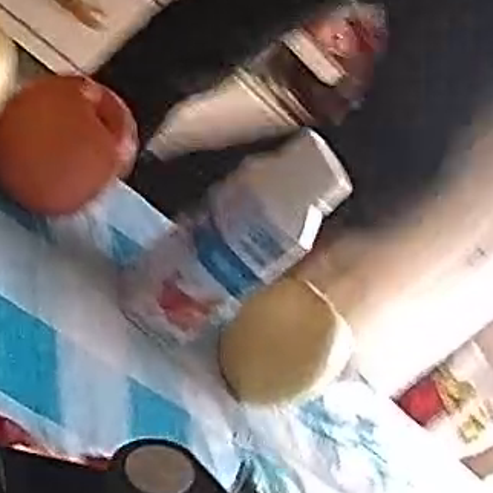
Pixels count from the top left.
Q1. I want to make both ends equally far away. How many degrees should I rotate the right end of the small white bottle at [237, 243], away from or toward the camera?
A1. Turn it 12 deg away from the camera

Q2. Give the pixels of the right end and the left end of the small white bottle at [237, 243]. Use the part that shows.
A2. [333, 153] and [134, 327]

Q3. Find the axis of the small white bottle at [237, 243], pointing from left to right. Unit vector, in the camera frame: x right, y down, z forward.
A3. [0.77, -0.61, -0.19]

